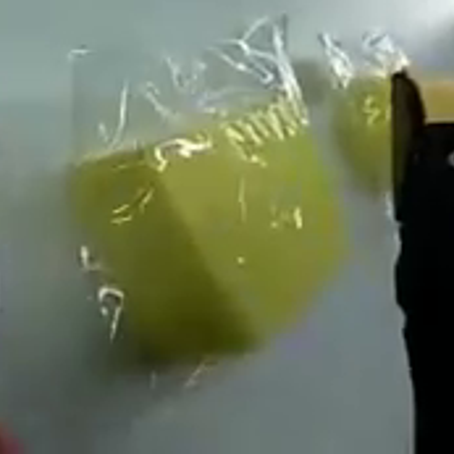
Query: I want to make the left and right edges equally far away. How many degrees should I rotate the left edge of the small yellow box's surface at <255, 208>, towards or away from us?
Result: turn it away from us by 53 degrees
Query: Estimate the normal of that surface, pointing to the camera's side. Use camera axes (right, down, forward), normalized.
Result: x=0.75, y=-0.18, z=-0.63
